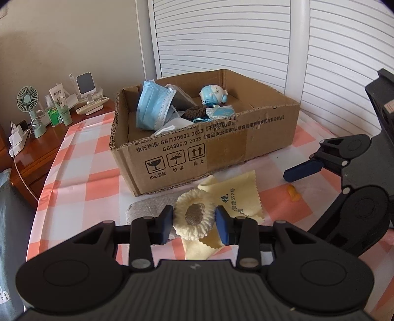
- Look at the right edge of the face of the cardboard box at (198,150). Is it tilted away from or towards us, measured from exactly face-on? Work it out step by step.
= Normal (right, down, forward): [0.36, 0.60, -0.72]
Result: away
